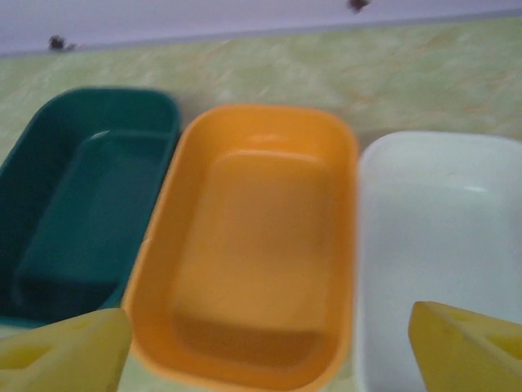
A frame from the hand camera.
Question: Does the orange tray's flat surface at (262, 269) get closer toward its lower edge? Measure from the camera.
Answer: Yes.

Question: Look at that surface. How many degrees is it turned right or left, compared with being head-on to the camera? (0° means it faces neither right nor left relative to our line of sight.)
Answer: Left by 5 deg.

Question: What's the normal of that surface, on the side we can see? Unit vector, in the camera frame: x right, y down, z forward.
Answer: x=-0.09, y=-0.48, z=-0.87

